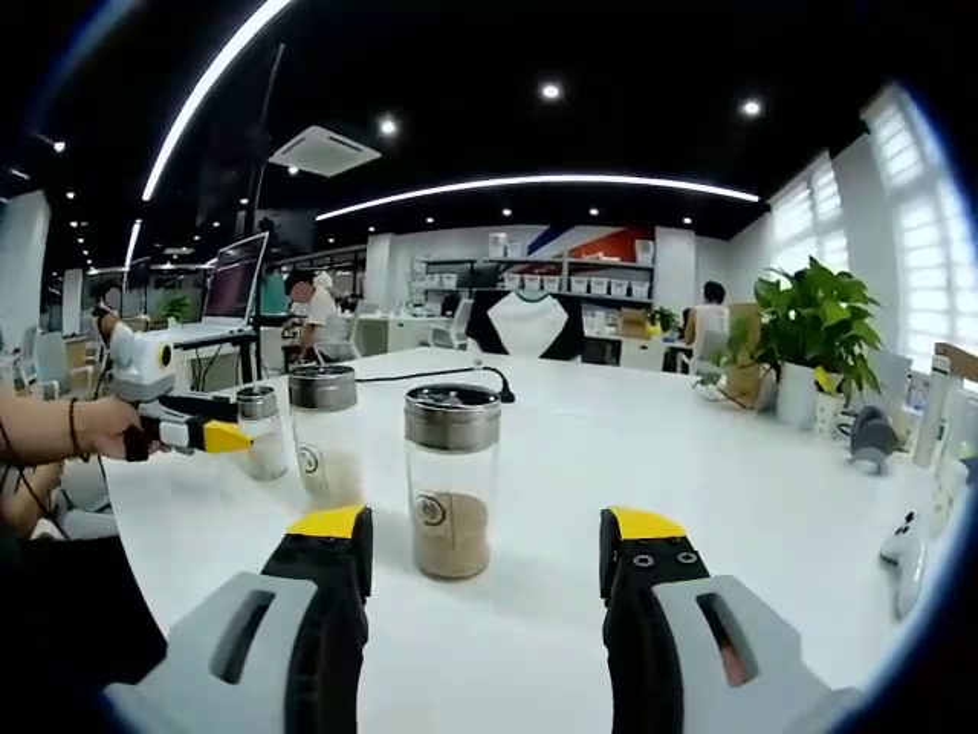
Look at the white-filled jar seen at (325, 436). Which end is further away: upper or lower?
Lower

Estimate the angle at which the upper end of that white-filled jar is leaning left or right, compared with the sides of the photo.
Left by 7 degrees

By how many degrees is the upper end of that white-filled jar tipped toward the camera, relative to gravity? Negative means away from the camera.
-2

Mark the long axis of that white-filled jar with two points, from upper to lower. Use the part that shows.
(318, 365) and (336, 506)

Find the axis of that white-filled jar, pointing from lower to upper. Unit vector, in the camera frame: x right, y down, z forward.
(0.03, -0.99, -0.15)

